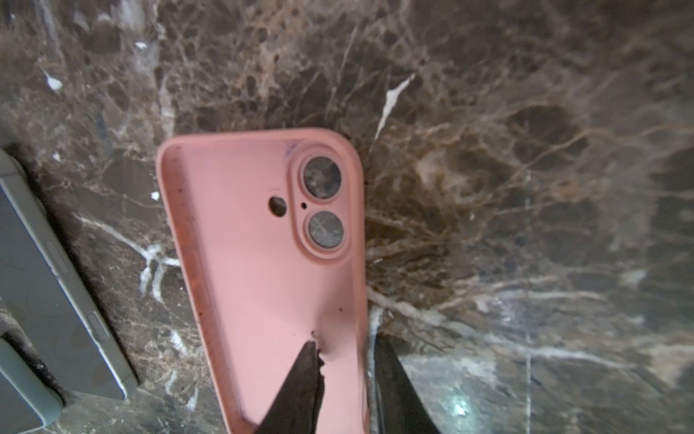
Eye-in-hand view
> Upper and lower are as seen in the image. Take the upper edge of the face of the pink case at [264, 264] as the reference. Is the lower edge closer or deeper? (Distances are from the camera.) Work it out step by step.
Normal (right, down, forward): (-0.23, 0.32, -0.92)
Result: deeper
